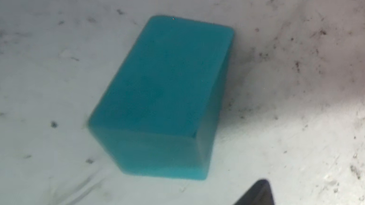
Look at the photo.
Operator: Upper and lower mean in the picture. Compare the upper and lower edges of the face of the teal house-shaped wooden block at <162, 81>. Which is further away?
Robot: the upper edge
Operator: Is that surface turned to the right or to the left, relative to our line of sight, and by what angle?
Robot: to the left by 13 degrees
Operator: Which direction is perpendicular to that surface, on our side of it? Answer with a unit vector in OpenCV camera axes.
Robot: x=-0.17, y=-0.47, z=-0.87
